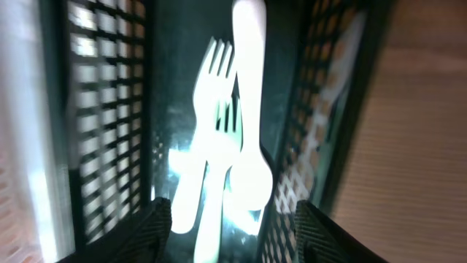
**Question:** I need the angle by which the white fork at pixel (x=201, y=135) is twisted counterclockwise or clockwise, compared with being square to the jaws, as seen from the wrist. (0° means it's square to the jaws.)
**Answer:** Clockwise by 14°.

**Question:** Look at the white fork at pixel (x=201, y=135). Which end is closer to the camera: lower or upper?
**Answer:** Upper.

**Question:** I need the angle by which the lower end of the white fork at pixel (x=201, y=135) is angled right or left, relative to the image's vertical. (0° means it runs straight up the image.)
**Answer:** Left by 13°.

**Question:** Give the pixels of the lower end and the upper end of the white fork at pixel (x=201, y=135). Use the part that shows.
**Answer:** (x=178, y=233) and (x=223, y=41)

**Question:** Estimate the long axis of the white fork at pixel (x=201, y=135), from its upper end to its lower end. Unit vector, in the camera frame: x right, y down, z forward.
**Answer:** (-0.25, 0.93, 0.28)

